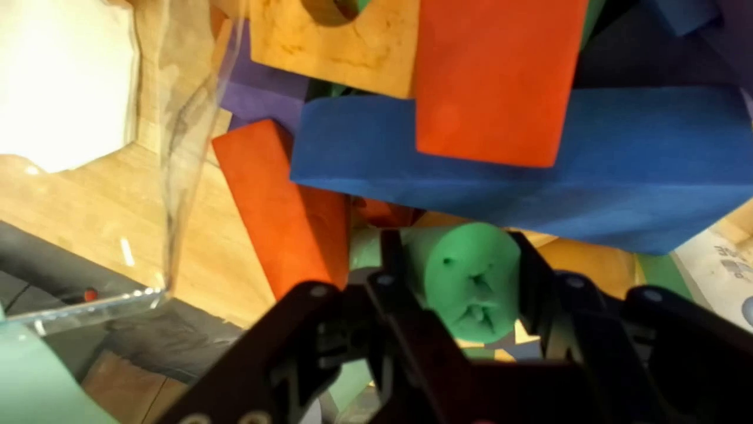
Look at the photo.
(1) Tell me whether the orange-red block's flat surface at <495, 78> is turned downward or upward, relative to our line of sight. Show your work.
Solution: Normal (right, down, forward): [-0.32, 0.46, -0.83]
Result: Down.
